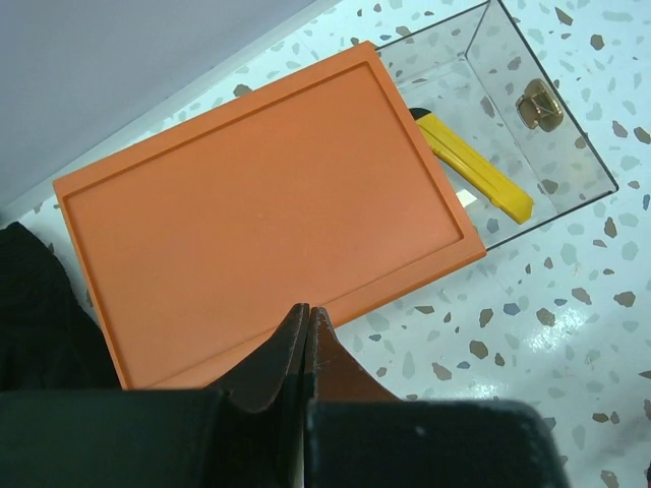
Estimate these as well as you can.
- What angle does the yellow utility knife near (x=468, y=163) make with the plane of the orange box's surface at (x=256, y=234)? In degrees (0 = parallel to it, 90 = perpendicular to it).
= 4 degrees
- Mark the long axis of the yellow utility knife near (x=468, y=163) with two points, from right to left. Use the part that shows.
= (x=530, y=217) and (x=408, y=111)
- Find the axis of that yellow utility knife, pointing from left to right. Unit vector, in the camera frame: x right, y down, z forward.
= x=0.73, y=0.68, z=-0.10
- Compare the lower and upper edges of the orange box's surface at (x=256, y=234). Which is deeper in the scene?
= the upper edge
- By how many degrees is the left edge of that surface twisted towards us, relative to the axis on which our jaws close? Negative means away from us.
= -3
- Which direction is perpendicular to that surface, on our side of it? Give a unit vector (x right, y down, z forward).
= x=-0.05, y=-0.18, z=-0.98
